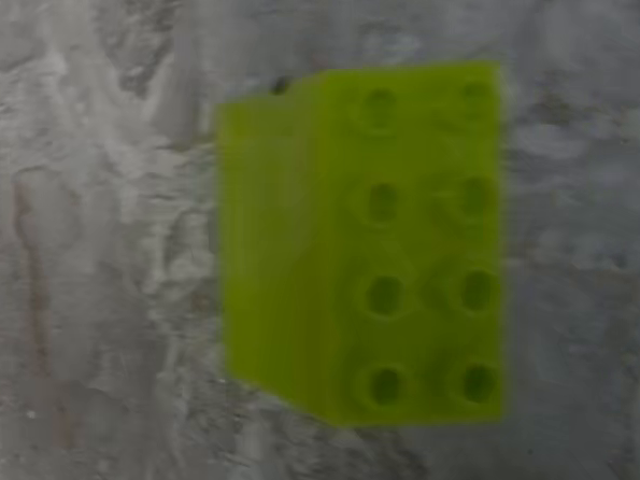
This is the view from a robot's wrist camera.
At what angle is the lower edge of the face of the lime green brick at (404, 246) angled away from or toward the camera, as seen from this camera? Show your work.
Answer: Normal (right, down, forward): [0.52, 0.01, -0.85]
Result: Away from the camera by 1°.
